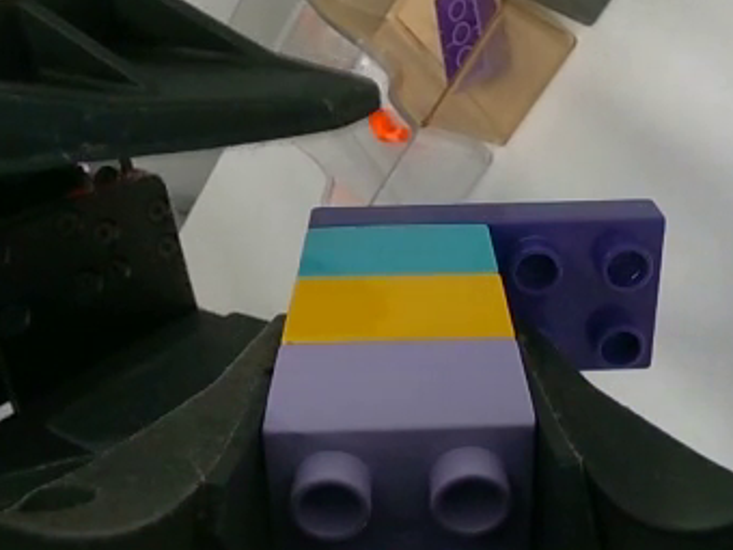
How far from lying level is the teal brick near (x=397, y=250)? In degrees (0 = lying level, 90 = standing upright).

39 degrees.

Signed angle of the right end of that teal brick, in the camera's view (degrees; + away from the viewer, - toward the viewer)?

-8

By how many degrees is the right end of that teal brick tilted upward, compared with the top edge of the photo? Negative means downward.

1

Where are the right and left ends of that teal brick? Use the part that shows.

(x=496, y=249) and (x=298, y=251)

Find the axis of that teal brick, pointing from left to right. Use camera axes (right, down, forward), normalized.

x=0.99, y=0.00, z=-0.17

